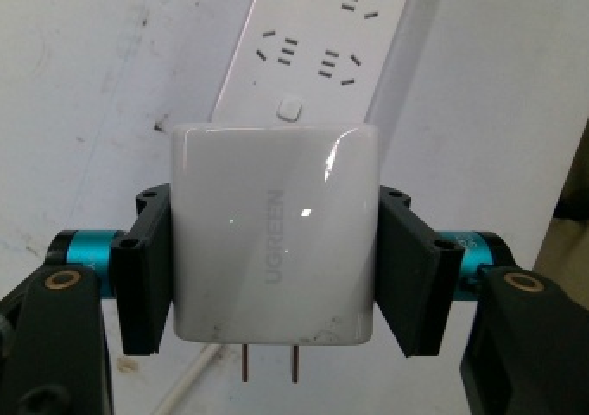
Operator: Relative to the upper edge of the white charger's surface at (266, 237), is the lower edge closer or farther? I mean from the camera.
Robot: farther
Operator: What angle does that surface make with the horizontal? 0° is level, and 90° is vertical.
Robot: 7°
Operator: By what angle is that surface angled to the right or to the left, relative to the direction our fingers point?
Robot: 4° to the left
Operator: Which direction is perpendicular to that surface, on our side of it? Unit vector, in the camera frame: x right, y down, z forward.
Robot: x=0.09, y=0.08, z=-0.99
